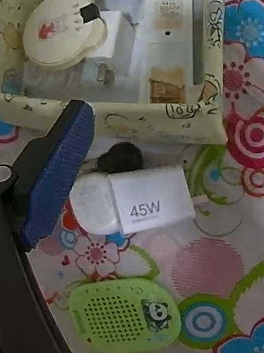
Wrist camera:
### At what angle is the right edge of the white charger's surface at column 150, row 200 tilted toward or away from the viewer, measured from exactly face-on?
12 degrees away.

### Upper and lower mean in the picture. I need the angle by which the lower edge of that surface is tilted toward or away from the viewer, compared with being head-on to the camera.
4 degrees toward.

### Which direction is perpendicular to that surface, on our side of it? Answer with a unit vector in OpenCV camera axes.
(0.17, -0.14, -0.98)

